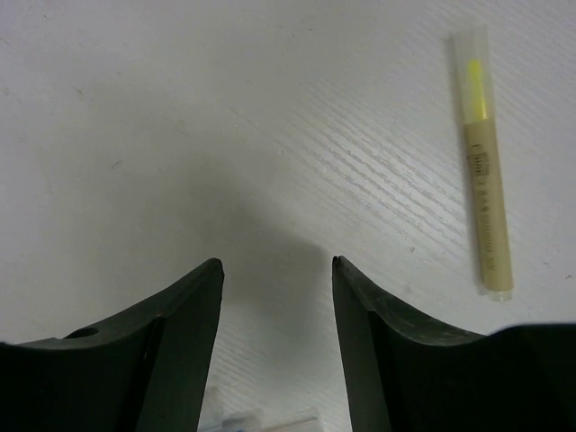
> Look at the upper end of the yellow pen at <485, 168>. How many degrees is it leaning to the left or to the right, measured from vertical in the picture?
7° left
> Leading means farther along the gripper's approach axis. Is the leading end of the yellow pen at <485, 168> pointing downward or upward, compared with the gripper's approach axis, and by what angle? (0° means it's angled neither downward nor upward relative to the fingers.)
45° up
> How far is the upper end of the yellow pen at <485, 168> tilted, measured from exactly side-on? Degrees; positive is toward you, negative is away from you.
2
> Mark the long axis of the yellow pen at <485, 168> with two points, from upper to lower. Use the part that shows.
<468, 29> and <500, 301>
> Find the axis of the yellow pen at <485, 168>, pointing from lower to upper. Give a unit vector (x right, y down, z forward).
[-0.16, -0.98, -0.07]
